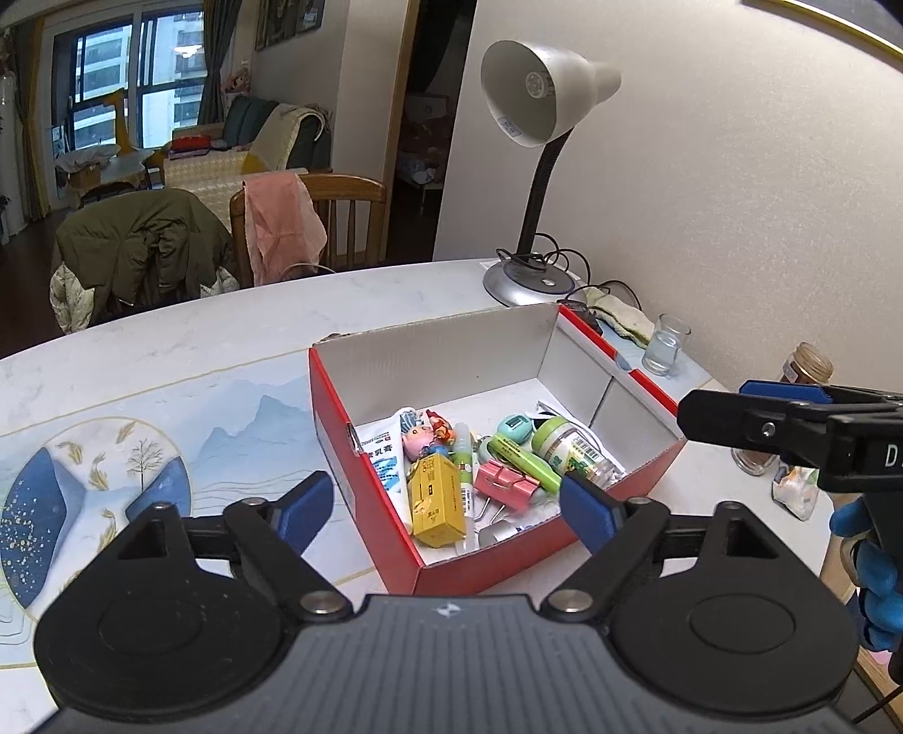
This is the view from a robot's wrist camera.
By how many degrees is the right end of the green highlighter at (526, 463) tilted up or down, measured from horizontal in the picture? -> Down by 34°.
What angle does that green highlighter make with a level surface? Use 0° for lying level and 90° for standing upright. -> 4°.
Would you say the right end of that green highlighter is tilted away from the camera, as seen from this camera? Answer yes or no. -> No.
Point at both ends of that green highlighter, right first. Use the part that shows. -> (562, 487) and (490, 438)
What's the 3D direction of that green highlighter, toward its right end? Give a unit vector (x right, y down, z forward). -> (0.74, 0.46, -0.50)
